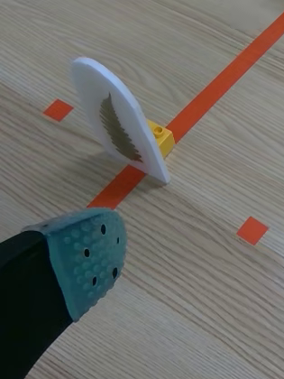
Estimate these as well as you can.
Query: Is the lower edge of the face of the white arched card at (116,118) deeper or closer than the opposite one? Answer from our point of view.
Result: Deeper
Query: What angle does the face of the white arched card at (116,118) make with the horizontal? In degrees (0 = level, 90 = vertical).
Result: 87°
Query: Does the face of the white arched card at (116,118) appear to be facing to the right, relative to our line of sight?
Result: No
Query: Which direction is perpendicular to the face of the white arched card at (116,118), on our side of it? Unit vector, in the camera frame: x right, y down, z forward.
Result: (-0.58, 0.76, -0.31)
